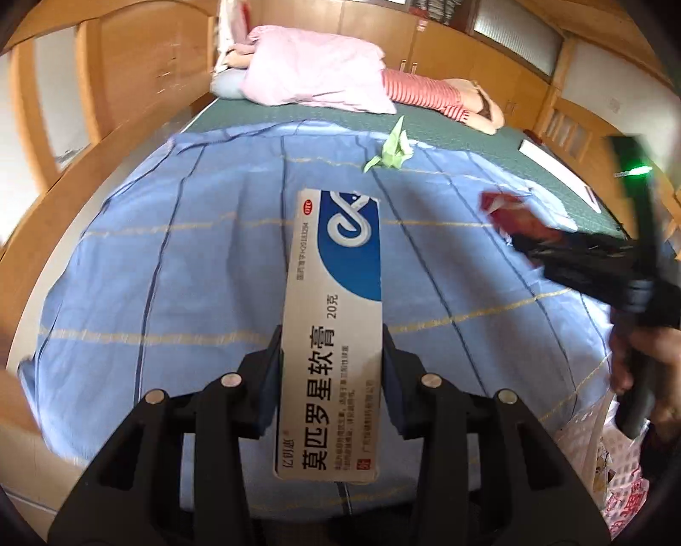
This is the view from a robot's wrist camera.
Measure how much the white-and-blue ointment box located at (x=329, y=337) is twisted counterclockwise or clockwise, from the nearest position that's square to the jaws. 1° clockwise
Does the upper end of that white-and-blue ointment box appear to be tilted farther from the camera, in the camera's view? yep
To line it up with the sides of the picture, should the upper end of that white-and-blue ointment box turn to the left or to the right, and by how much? turn it 1° to the left
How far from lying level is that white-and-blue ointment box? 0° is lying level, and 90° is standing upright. 17°
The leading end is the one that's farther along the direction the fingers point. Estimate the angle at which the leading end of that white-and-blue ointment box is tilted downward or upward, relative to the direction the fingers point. 52° upward
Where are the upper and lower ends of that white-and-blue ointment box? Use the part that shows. (x=332, y=189) and (x=326, y=482)
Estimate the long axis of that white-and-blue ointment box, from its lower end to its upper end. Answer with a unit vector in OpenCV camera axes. [0.00, -0.93, 0.37]
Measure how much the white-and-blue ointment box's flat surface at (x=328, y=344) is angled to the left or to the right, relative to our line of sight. 5° to the right
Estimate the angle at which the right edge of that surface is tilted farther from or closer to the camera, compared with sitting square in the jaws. 5° farther from the camera
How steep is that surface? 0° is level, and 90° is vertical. 17°
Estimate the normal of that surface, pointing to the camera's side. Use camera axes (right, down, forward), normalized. [0.13, -0.36, -0.92]
